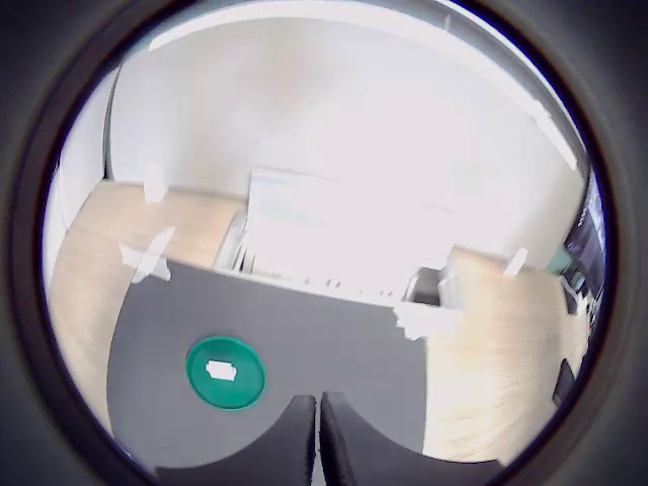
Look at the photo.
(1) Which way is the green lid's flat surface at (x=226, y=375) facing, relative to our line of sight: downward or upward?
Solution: up
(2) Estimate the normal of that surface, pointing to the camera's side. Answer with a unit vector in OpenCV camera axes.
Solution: x=0.20, y=-0.67, z=-0.72
